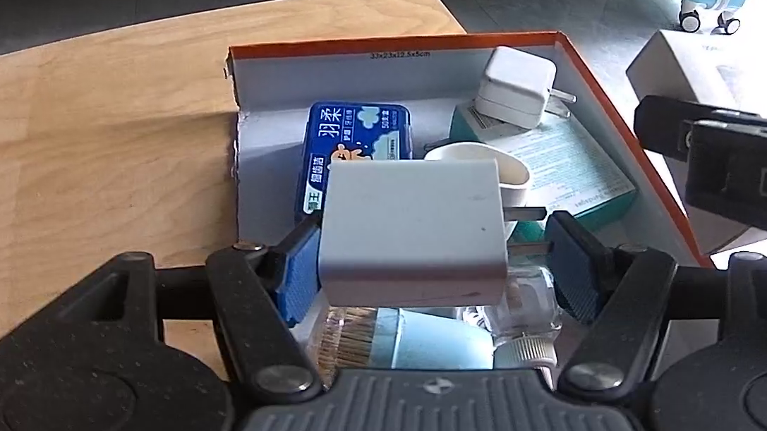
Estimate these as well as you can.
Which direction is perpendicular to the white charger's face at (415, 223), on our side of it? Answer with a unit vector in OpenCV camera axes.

x=-0.11, y=-0.54, z=-0.84

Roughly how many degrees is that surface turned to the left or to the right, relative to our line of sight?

to the left by 4 degrees

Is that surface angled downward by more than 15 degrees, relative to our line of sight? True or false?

false

